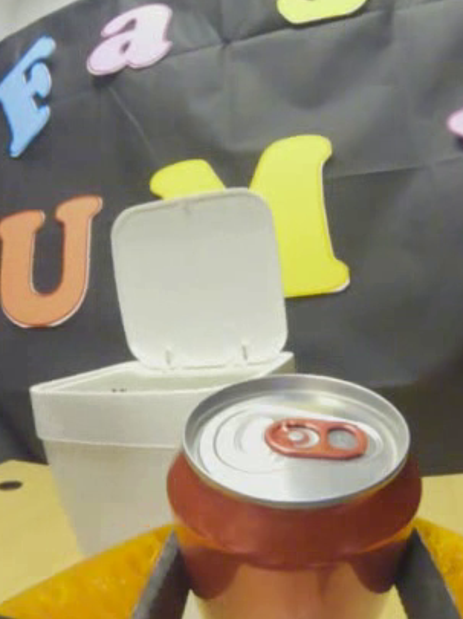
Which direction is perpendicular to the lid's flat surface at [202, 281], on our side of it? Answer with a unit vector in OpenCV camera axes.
[-0.36, 0.09, -0.93]
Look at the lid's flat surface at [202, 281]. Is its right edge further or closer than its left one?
Closer.
